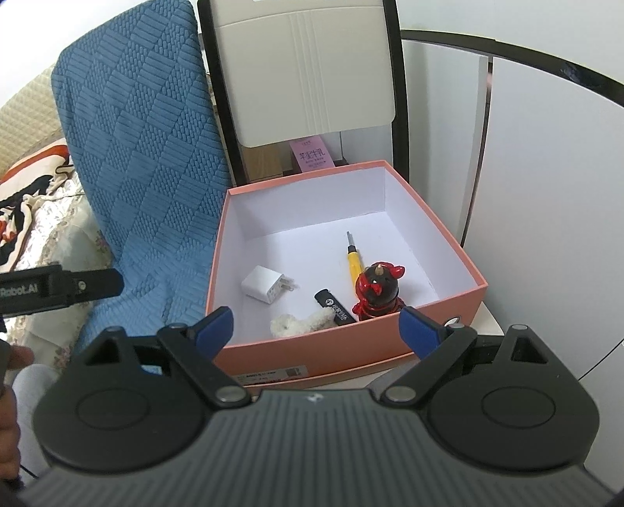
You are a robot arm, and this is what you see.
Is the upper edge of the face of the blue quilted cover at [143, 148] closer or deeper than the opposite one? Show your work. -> Normal (right, down, forward): (0.09, 0.59, -0.80)
Result: closer
